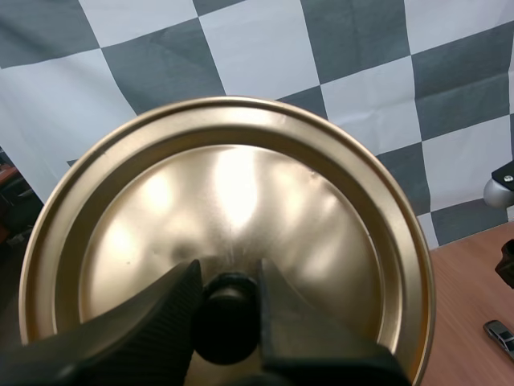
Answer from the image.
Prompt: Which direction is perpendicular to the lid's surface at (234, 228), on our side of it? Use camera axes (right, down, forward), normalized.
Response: (0.04, -0.08, -1.00)

